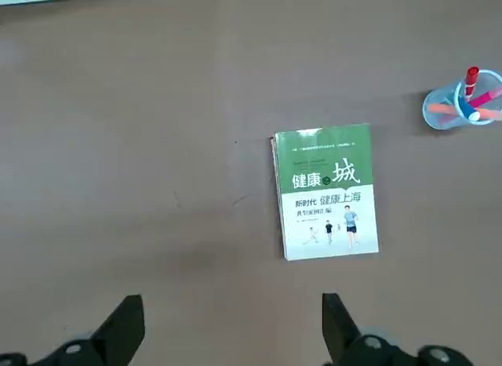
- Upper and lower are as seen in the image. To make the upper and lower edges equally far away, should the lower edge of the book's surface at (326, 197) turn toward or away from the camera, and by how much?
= turn it 6 degrees toward the camera
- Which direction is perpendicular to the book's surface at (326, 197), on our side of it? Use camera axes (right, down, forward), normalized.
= x=0.01, y=0.06, z=-1.00
